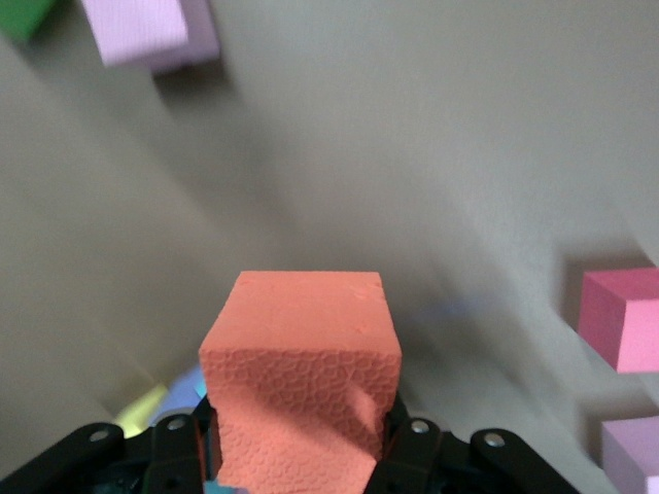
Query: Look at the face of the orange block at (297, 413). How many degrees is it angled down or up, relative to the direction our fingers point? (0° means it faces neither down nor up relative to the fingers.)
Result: 15° down
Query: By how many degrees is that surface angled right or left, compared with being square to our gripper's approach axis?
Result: 2° left
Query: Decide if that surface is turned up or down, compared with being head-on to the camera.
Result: down
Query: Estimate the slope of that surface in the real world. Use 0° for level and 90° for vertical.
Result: 4°
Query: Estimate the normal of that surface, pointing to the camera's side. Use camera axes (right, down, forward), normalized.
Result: (-0.03, 0.34, -0.94)
